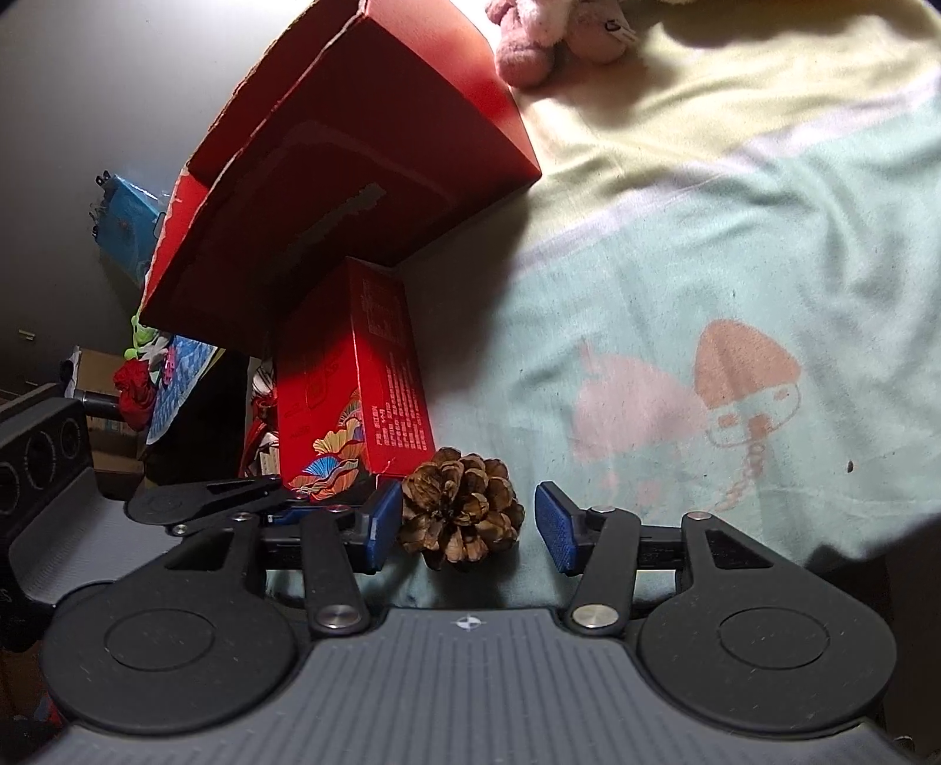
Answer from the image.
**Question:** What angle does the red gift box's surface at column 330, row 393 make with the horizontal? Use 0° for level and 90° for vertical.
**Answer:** 1°

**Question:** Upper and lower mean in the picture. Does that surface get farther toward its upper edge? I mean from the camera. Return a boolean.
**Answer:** true

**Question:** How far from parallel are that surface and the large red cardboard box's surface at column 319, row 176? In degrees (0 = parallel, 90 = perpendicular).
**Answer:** 90°

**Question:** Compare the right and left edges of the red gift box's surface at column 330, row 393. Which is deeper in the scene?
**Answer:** left

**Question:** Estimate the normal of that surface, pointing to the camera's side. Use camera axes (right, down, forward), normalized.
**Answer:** (-0.62, -0.19, -0.76)

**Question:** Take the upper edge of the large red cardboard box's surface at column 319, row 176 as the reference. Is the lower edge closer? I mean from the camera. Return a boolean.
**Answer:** false

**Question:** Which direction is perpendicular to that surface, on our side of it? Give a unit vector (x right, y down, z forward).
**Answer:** (0.17, 0.91, -0.37)

